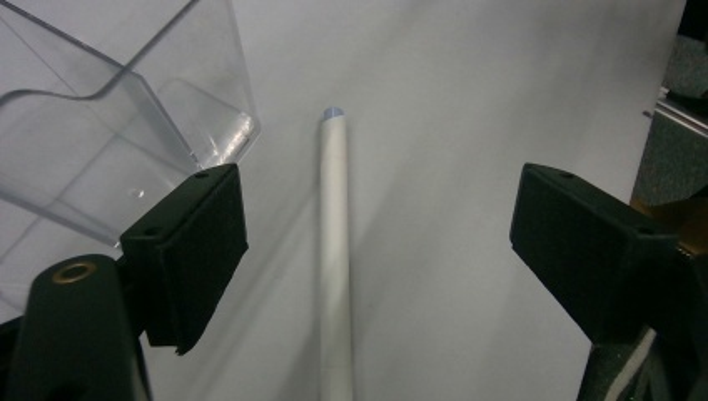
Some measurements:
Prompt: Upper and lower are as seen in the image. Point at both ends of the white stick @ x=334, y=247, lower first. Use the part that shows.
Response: x=334, y=400 and x=334, y=107

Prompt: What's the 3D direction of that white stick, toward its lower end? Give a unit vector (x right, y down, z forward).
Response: x=0.02, y=0.95, z=-0.32

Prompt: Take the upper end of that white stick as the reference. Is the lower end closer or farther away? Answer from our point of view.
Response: Closer

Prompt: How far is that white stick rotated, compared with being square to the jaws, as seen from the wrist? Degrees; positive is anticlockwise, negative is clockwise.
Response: 1

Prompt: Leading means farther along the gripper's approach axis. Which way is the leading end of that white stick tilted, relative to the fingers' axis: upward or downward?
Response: Up

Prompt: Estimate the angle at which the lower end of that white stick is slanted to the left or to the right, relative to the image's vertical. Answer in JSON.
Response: {"direction": "none", "degrees": 0}

